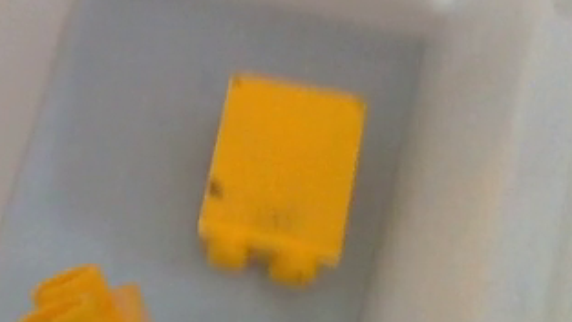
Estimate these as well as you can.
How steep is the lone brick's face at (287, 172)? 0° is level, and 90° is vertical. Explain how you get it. Normal (right, down, forward): [0.13, -0.19, -0.97]
Up: [0.12, -0.25, -0.96]
Result: 3°
